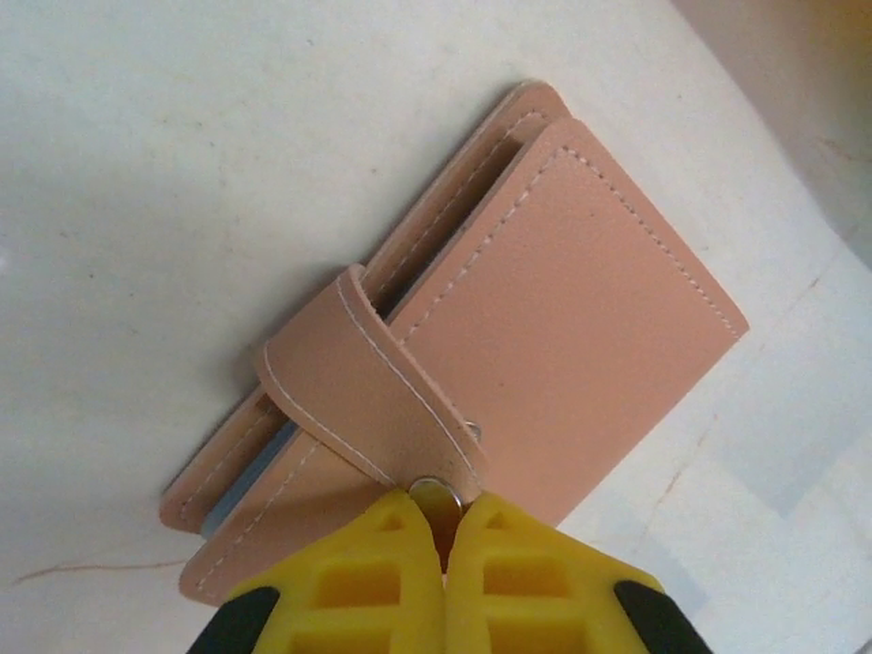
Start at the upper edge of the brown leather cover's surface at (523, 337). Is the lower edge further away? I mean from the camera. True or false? True
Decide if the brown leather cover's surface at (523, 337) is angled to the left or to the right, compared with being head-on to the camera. To the right
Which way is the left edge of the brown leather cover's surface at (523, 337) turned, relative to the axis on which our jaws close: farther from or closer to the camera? Closer to the camera
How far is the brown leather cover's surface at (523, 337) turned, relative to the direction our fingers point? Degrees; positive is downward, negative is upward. 2
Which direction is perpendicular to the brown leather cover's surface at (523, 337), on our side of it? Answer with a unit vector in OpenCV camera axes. [0.34, 0.43, -0.84]
